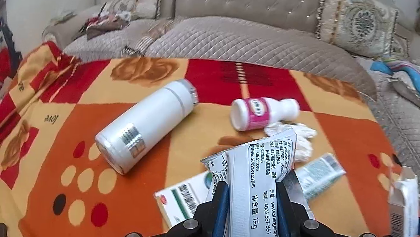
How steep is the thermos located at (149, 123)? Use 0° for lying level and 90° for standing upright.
1°
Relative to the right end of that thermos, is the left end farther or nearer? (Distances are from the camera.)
Nearer
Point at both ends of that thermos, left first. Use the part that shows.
(107, 161) and (194, 87)
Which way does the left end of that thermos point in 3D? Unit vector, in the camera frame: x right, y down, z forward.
[-0.56, 0.54, -0.63]
